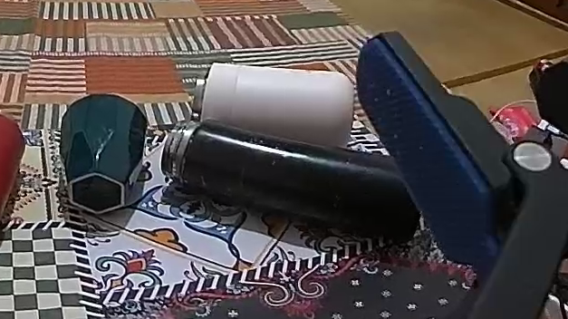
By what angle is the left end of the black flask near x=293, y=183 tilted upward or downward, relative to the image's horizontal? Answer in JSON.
{"direction": "up", "degrees": 14}
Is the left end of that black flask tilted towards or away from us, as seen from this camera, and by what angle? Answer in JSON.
{"direction": "away", "degrees": 7}
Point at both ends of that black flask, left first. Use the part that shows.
x=165, y=146 and x=423, y=211
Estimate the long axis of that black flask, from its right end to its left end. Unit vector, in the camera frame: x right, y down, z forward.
[-0.95, -0.28, 0.15]
